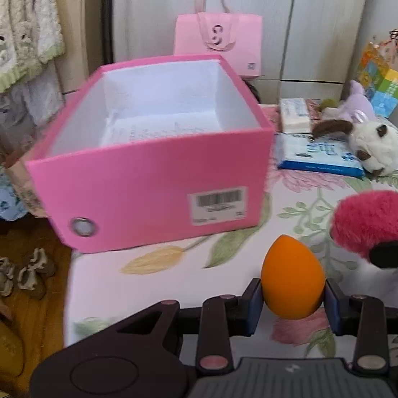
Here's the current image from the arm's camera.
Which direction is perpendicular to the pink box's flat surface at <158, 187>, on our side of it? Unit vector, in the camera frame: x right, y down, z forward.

x=0.12, y=0.68, z=-0.73

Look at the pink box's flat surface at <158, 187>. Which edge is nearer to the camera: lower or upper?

upper

